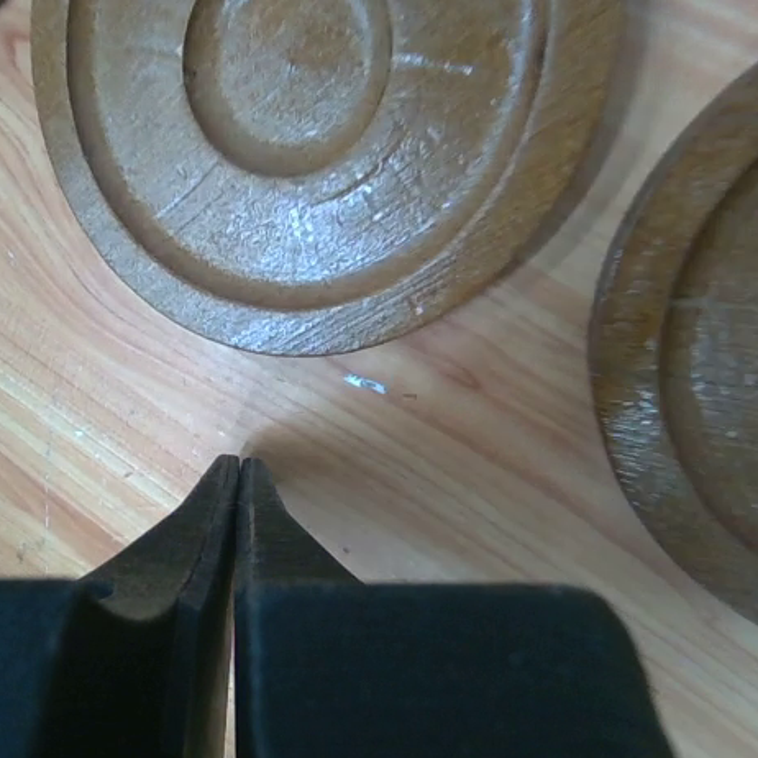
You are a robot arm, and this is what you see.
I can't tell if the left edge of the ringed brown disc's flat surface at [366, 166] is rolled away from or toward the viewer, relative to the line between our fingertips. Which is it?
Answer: away
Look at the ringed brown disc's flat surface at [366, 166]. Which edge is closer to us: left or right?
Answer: right
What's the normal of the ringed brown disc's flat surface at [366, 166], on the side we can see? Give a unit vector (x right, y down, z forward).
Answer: [-0.27, 0.21, -0.94]
